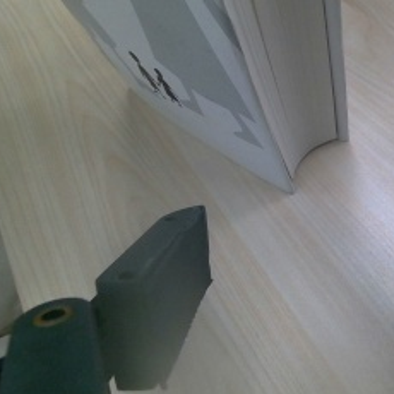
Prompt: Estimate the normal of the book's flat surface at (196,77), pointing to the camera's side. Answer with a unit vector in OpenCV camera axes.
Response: x=-0.67, y=0.73, z=-0.16

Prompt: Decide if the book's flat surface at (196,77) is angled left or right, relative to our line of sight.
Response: left

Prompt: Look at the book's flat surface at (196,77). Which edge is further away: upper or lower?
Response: lower

